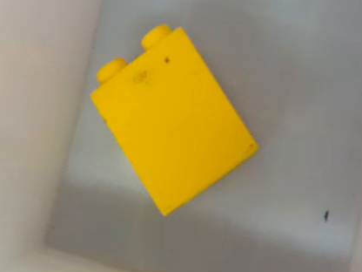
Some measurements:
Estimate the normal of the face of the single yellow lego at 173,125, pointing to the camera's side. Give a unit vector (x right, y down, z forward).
(-0.14, -0.05, -0.99)

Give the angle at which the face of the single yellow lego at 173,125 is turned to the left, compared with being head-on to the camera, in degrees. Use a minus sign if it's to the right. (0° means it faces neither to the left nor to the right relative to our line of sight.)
9

